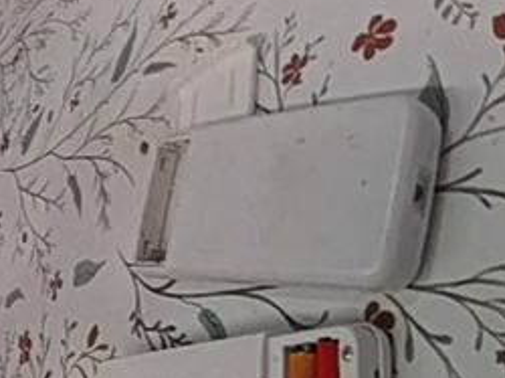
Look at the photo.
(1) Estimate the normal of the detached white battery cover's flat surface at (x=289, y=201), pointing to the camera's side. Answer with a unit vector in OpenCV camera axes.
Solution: (-0.74, -0.26, -0.62)
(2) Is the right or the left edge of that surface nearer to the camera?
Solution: right
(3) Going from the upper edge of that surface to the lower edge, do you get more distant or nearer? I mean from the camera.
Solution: nearer
